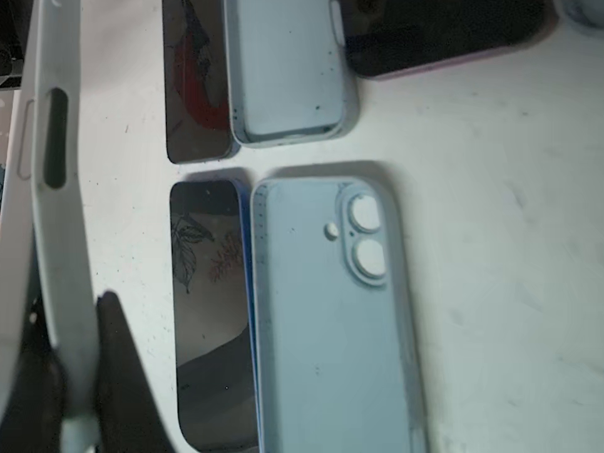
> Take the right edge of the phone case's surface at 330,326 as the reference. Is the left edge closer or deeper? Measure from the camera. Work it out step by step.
Normal (right, down, forward): x=-0.64, y=0.02, z=-0.77
Result: deeper
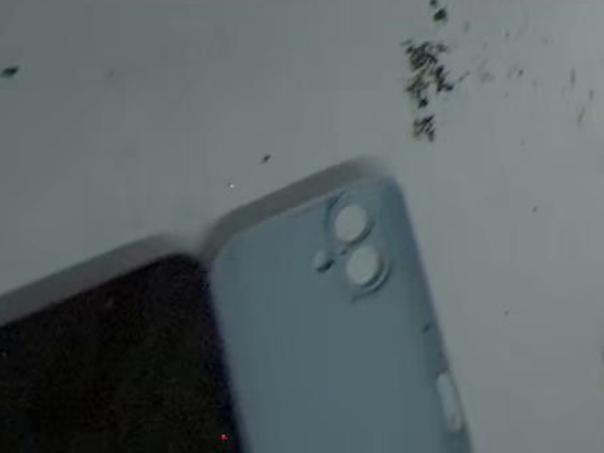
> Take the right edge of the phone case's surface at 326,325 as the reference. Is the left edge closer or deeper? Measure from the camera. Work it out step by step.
Normal (right, down, forward): x=0.57, y=-0.29, z=-0.77
Result: closer
